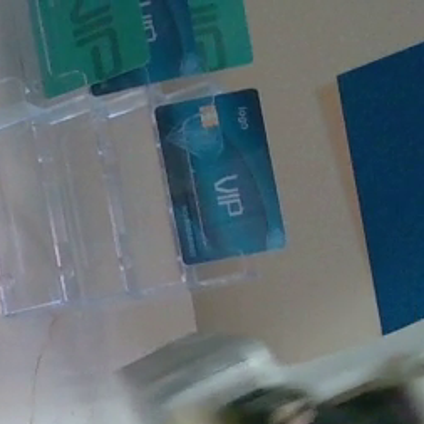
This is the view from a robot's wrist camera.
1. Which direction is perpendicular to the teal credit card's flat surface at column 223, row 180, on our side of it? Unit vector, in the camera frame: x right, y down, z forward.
x=0.29, y=-0.23, z=-0.93
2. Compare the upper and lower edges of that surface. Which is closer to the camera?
Lower.
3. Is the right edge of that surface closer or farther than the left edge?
Farther.
